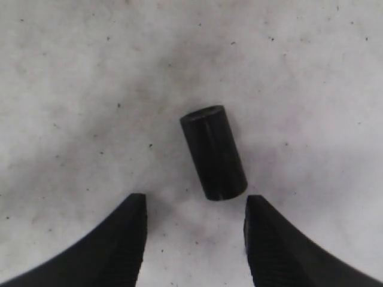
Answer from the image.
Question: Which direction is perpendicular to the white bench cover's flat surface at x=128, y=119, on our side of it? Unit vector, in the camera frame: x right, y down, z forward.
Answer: (0.15, 0.20, -0.97)

